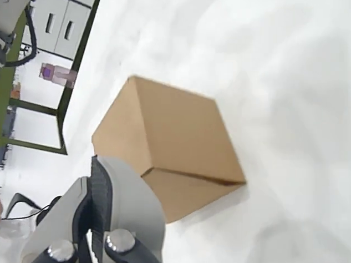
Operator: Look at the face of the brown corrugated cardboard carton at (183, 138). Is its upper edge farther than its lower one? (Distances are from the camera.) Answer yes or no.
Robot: Yes.
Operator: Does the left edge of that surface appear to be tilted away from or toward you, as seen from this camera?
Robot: Toward me.
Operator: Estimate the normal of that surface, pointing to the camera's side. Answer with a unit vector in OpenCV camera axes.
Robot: [0.54, -0.58, -0.61]
